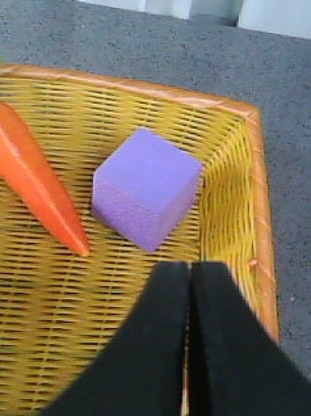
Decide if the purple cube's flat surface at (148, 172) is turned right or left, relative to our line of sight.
right
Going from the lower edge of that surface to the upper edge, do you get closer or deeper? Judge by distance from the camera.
deeper
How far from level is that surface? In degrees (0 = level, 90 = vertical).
3 deg
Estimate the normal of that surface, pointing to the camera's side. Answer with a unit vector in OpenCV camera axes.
(0.14, -0.54, -0.83)
